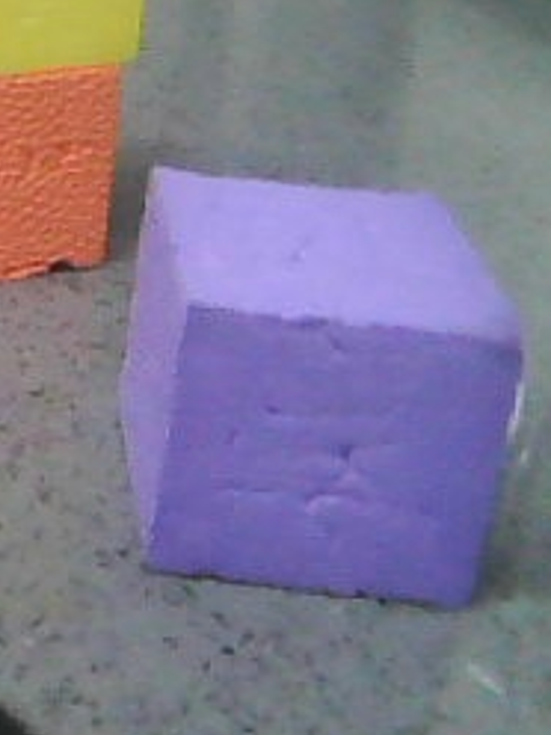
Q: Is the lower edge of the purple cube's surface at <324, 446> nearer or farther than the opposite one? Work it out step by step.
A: Normal (right, down, forward): (0.16, 0.51, -0.85)
Result: Farther.
